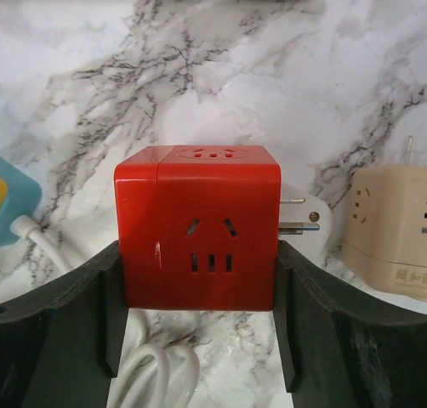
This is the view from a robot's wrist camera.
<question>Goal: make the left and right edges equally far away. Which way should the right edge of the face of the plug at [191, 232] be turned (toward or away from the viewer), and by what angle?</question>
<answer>turn it 7 degrees away from the viewer</answer>
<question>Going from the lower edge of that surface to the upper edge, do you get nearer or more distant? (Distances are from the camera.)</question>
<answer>nearer</answer>
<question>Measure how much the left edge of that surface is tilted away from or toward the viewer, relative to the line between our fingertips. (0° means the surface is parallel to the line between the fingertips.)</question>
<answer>2 degrees away from the viewer</answer>
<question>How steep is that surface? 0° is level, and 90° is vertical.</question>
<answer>14 degrees</answer>
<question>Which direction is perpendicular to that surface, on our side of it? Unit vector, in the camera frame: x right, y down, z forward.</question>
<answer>(-0.05, 0.30, -0.95)</answer>
